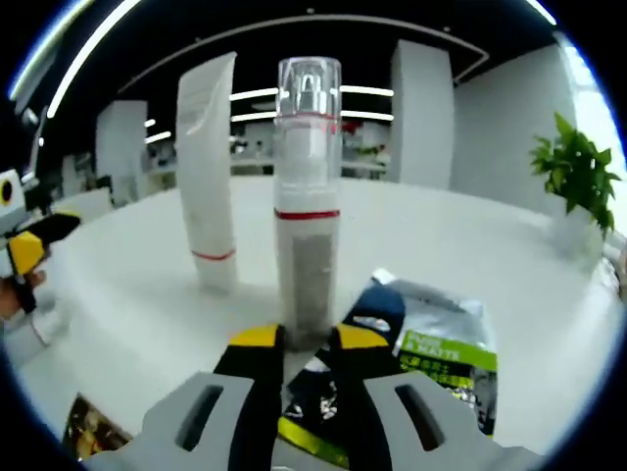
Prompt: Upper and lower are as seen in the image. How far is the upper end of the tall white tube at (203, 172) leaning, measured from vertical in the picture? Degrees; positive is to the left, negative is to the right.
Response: 4

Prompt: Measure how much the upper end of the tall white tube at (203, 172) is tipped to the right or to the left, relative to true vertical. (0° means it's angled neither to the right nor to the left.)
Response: 0 deg.

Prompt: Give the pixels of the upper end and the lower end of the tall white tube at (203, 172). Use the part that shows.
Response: (208, 53) and (223, 292)

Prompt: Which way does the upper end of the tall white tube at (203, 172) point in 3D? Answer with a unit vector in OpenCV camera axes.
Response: x=0.00, y=-0.94, z=-0.35

